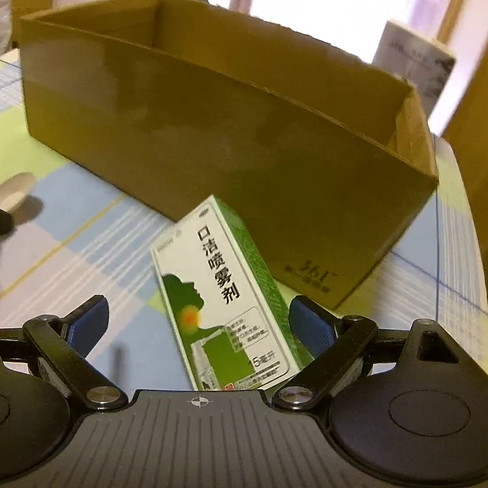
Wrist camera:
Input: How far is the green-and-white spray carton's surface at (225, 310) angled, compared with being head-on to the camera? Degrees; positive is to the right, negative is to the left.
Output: -36
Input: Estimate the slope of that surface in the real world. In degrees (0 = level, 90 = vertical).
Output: 53 degrees
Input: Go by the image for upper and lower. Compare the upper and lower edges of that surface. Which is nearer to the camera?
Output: lower
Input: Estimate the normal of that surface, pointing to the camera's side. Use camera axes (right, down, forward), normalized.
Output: [-0.54, -0.28, -0.79]
